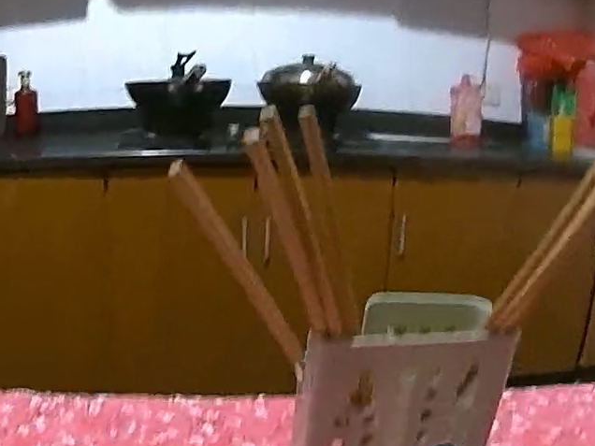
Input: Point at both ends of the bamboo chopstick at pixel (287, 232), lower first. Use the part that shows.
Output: (323, 335) and (248, 130)
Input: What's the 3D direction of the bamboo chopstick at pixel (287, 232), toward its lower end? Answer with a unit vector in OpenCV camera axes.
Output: x=0.29, y=0.82, z=0.49
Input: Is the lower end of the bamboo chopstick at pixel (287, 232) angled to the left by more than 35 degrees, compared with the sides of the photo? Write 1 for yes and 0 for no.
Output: 0
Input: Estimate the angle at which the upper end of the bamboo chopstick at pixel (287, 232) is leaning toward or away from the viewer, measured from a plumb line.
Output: 20 degrees toward the viewer
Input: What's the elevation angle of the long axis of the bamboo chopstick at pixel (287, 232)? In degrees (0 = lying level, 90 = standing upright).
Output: 62 degrees
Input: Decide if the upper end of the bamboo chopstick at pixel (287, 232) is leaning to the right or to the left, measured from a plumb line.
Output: to the left
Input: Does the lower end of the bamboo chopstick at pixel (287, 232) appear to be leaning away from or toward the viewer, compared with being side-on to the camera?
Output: away from the viewer
